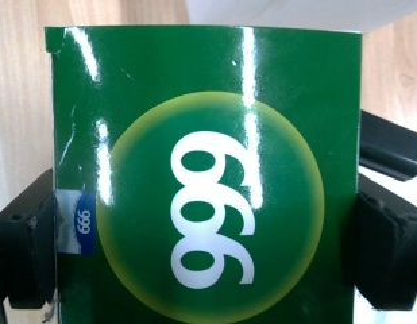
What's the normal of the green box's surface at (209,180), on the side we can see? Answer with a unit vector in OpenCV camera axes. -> x=0.13, y=0.08, z=-0.99
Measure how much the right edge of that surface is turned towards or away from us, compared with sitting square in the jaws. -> 0 deg
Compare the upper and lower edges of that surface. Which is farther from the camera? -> lower
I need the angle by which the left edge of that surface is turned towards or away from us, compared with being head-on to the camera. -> 8 deg towards
